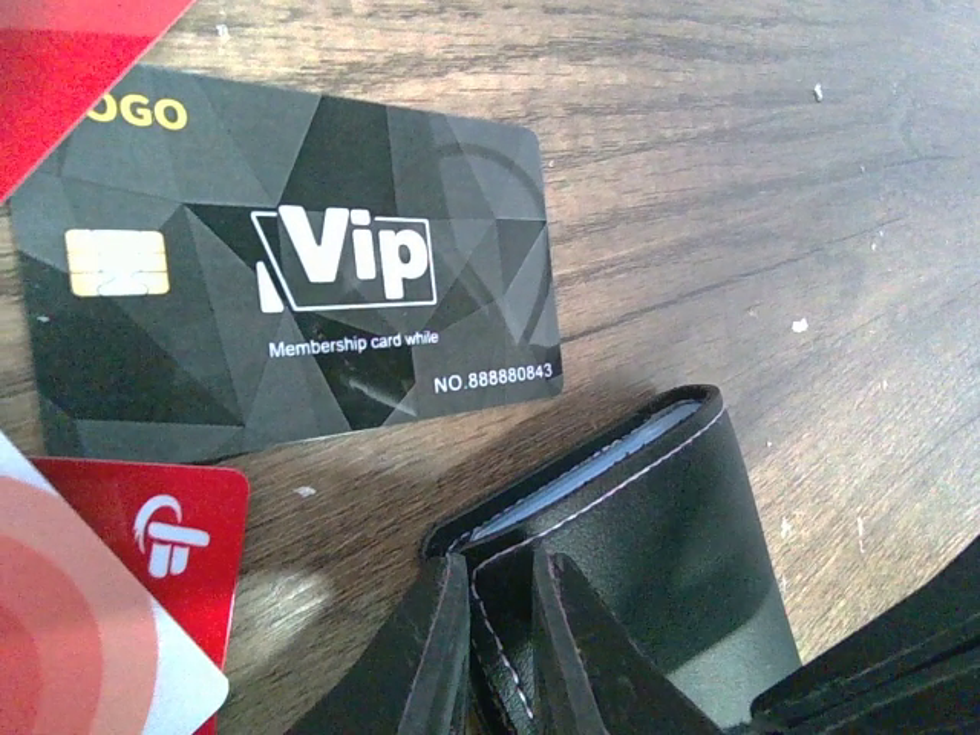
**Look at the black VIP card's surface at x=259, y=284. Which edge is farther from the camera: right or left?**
Right

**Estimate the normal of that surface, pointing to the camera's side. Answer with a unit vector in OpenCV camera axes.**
(0.58, -0.04, -0.82)

